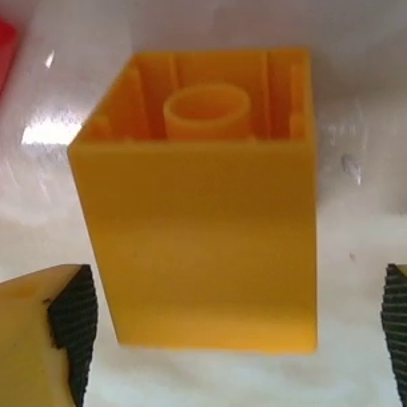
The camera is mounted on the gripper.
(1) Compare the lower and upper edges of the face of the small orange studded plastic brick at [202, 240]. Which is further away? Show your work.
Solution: Normal (right, down, forward): [-0.15, 0.60, -0.79]
Result: lower
